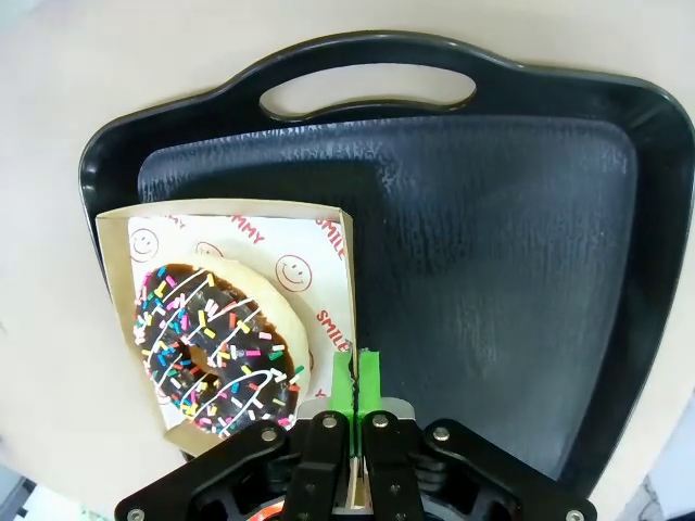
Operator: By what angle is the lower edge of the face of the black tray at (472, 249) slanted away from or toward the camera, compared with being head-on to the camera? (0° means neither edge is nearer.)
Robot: away by 22 degrees
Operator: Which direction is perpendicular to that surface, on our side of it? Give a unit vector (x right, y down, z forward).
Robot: x=-0.13, y=0.39, z=-0.91
